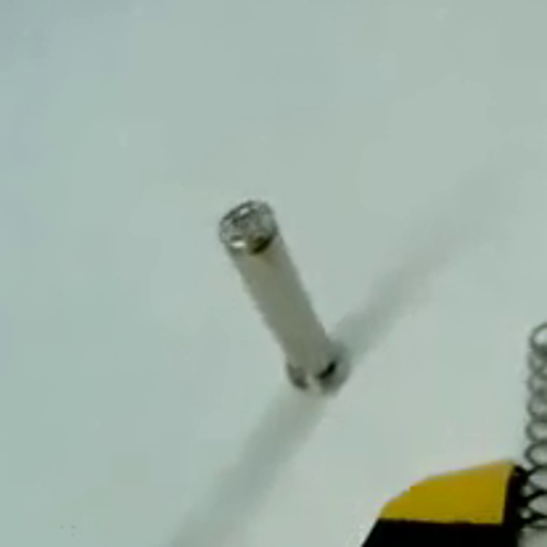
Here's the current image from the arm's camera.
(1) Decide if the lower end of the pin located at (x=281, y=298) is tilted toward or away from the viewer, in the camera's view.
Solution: away from the viewer
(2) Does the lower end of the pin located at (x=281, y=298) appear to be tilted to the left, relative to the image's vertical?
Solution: no
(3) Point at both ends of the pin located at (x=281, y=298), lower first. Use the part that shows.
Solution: (x=330, y=388) and (x=238, y=204)
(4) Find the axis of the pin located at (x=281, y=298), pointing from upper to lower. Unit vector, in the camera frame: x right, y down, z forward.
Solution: (0.29, 0.60, 0.75)
